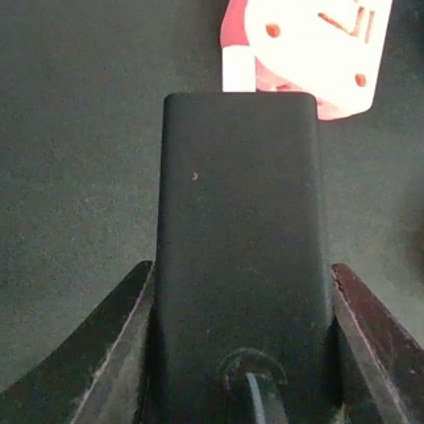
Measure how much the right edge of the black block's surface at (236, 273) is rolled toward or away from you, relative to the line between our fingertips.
3 deg away

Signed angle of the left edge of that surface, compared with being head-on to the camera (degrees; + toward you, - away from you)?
2

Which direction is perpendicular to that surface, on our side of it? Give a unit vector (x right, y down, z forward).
x=-0.01, y=-0.20, z=-0.98

